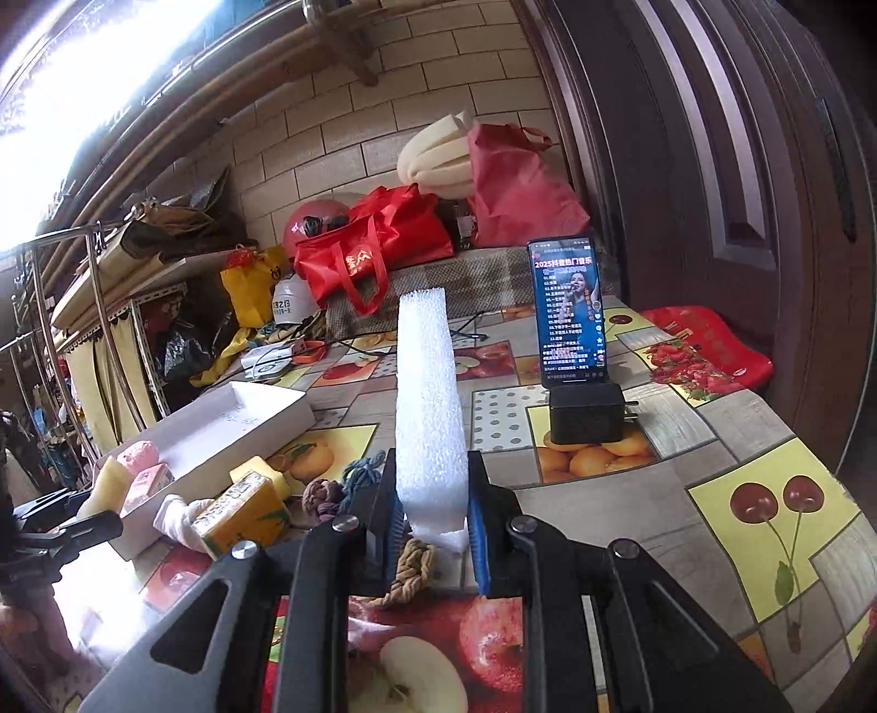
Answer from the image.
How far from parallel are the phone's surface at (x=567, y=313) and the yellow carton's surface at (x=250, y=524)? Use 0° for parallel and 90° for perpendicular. 86 degrees
